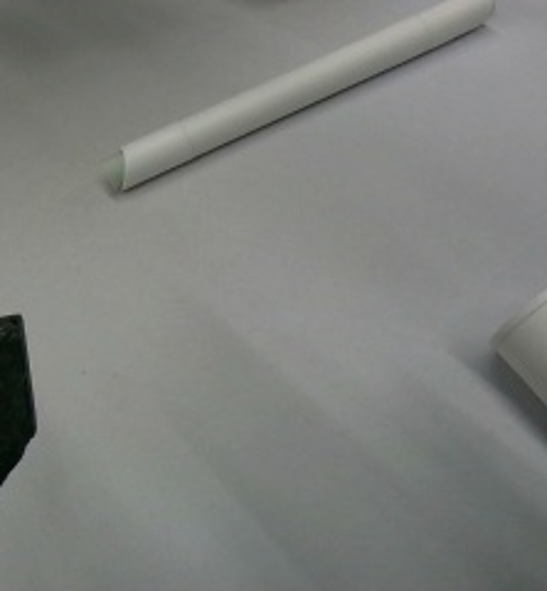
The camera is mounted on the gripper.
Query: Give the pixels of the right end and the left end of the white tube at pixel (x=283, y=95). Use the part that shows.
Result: (x=494, y=3) and (x=101, y=176)
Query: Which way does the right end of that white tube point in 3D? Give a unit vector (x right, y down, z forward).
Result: [0.88, -0.44, 0.18]
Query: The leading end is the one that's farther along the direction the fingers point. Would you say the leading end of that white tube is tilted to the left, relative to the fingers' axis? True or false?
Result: false
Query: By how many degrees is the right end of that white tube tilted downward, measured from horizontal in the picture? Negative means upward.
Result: -24
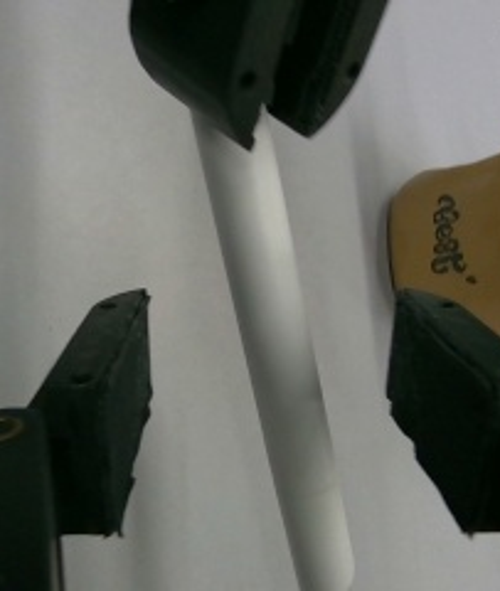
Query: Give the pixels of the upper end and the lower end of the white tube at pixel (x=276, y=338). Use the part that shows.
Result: (x=226, y=106) and (x=329, y=590)
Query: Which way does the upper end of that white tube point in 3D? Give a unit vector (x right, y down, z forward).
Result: [-0.21, -0.95, -0.23]
